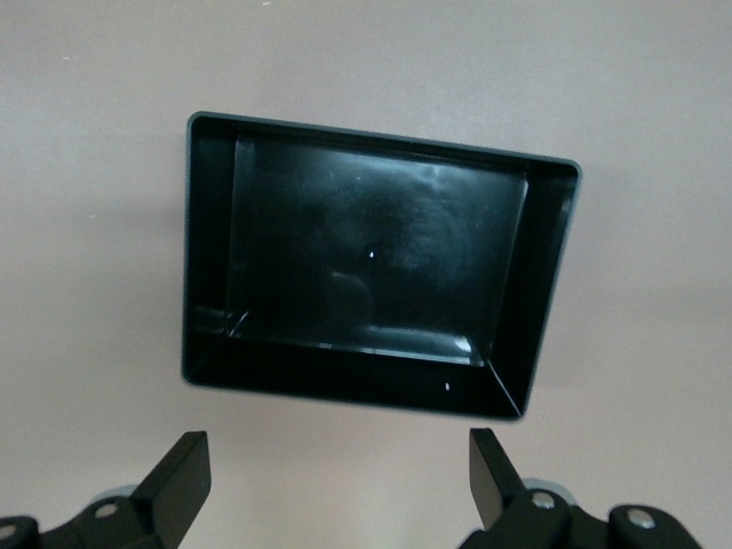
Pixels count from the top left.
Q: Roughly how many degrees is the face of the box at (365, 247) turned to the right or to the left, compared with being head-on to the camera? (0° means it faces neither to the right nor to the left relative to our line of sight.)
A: Left by 1 degree.
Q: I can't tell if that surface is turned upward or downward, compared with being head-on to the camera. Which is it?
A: Down.
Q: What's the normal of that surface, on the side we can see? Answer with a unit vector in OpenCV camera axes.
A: [-0.02, 0.26, -0.97]
